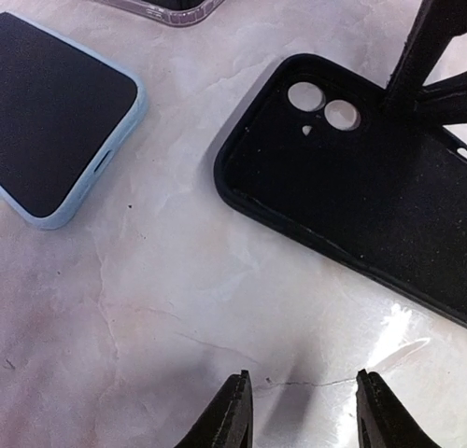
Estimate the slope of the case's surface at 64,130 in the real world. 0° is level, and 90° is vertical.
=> 1°
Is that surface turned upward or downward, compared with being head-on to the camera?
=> Upward
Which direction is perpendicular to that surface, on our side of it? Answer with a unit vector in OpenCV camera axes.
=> (-0.04, -0.18, -0.98)
